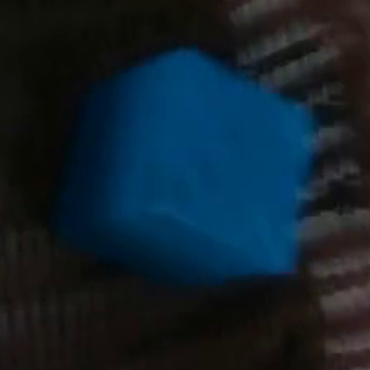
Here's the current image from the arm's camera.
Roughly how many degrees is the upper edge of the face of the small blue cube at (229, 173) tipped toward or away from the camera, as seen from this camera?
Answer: Away from the camera by 9°.
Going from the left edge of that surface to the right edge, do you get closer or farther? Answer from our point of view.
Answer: Farther.
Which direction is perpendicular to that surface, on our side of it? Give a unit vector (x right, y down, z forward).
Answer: [0.59, -0.11, -0.80]
